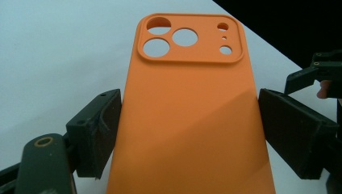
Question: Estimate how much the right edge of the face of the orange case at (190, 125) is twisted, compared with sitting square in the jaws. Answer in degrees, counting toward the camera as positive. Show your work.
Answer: Normal (right, down, forward): x=-0.03, y=-0.41, z=-0.91
Line between the fingertips: x=1.00, y=0.01, z=0.00
Result: 2

